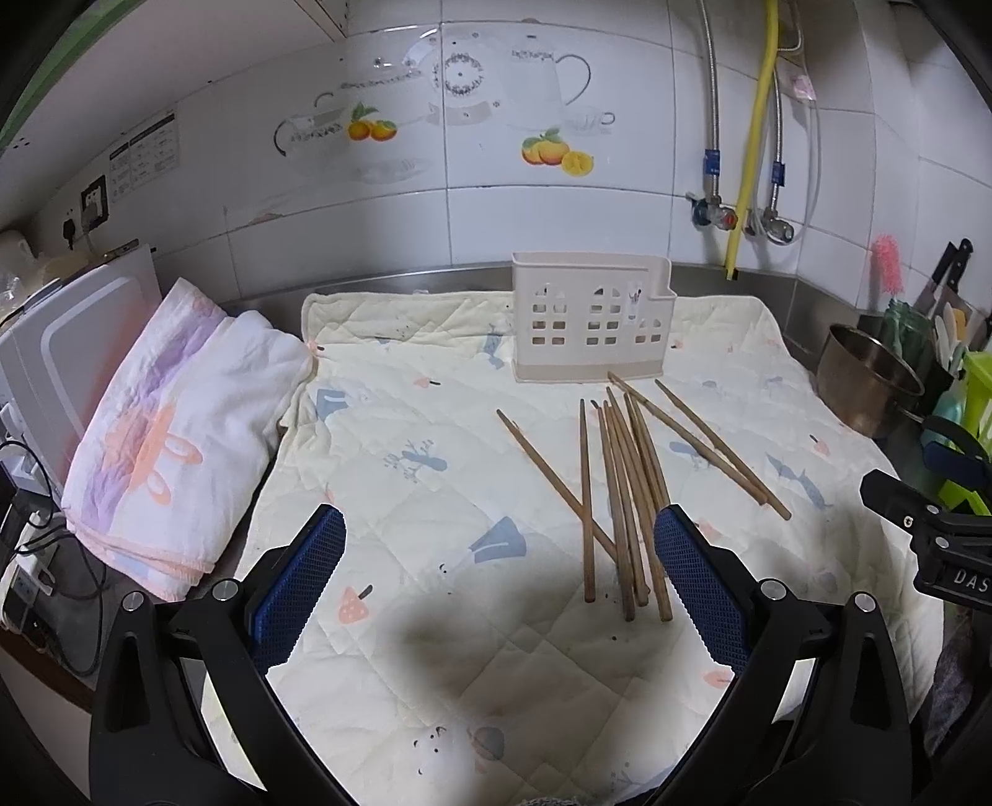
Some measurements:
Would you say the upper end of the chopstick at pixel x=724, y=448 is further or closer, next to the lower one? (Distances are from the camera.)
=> Further
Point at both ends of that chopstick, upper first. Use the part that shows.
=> x=654, y=380 and x=789, y=518
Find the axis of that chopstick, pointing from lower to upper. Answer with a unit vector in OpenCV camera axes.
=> (-0.24, -0.54, 0.81)
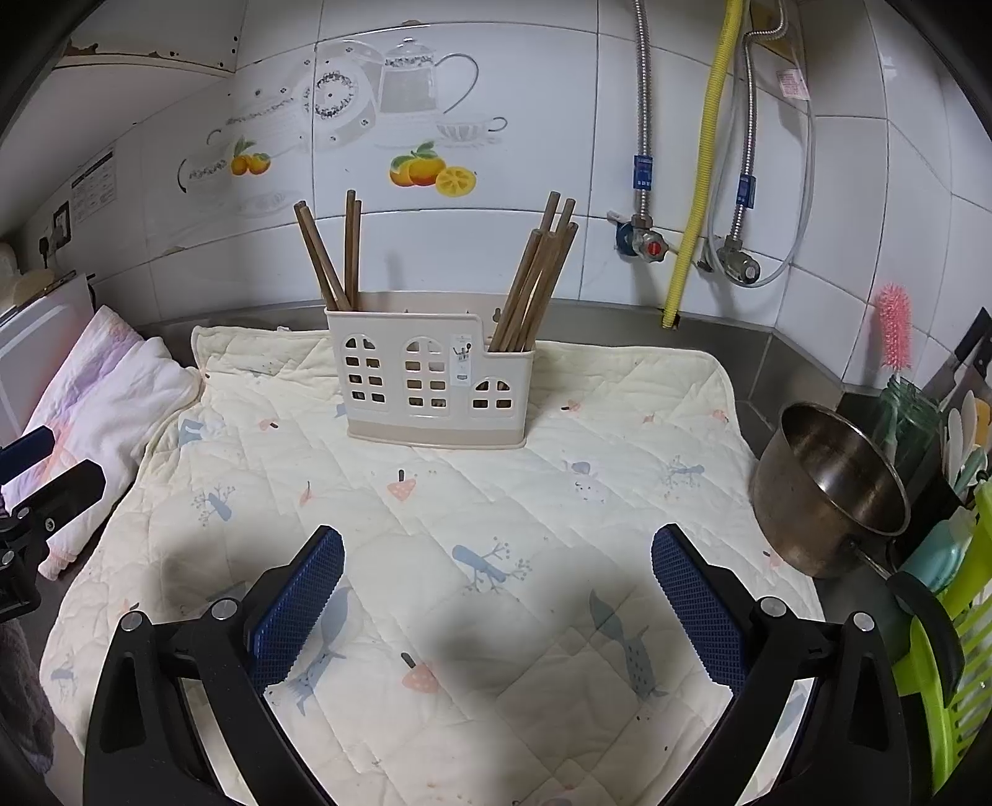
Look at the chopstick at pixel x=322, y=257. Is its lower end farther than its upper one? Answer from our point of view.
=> Yes
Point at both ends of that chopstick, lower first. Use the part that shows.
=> x=348, y=312 and x=299, y=202
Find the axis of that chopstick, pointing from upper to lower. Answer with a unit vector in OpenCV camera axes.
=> (0.18, 0.68, 0.71)
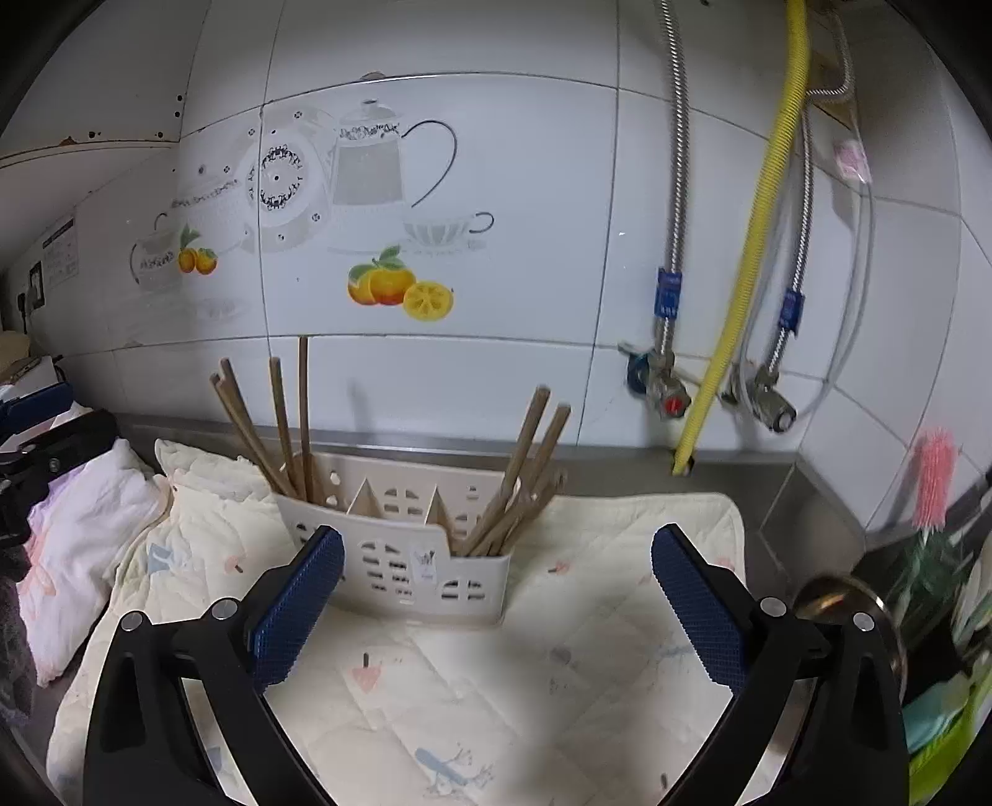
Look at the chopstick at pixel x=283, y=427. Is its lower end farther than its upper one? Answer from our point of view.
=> Yes
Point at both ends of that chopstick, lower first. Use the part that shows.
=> x=297, y=498 and x=274, y=356
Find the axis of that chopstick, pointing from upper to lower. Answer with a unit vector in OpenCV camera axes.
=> (-0.20, 0.83, 0.53)
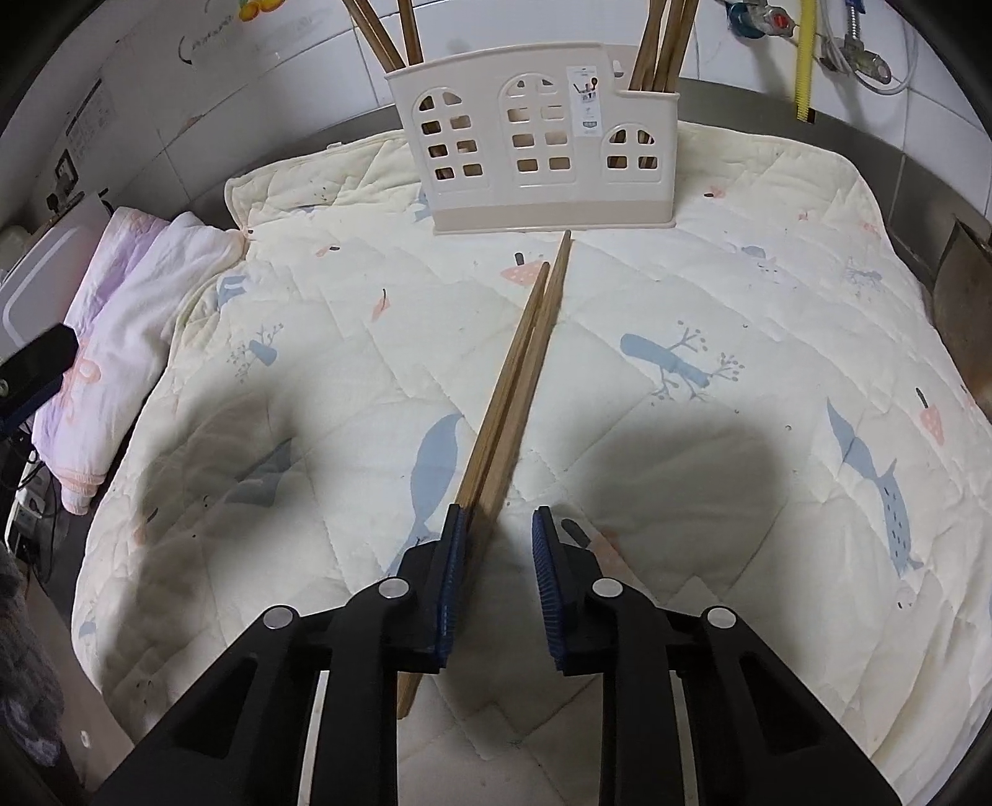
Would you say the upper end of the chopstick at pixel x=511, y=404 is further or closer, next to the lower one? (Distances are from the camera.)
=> Further
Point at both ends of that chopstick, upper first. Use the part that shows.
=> x=564, y=229 and x=457, y=578
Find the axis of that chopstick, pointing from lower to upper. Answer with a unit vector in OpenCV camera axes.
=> (0.27, -0.79, 0.55)
